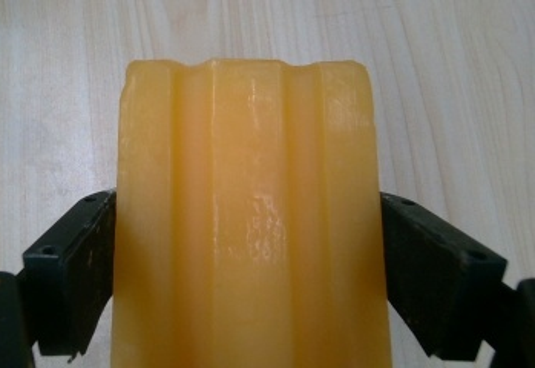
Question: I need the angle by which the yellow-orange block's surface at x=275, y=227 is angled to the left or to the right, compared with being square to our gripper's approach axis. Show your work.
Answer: Normal (right, down, forward): x=0.24, y=-0.13, z=-0.96
Fingers: x=-0.17, y=-0.31, z=0.94
Result: 4° right

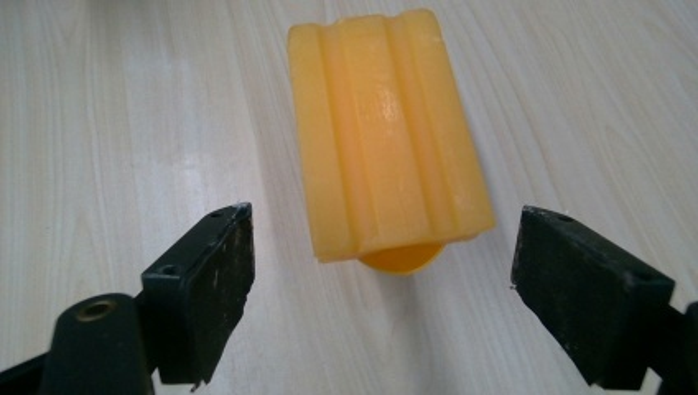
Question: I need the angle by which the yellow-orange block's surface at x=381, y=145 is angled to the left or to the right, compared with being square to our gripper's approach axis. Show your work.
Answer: Normal (right, down, forward): x=-0.01, y=-0.27, z=-0.96
Fingers: x=-0.01, y=-0.31, z=0.95
Result: 1° left

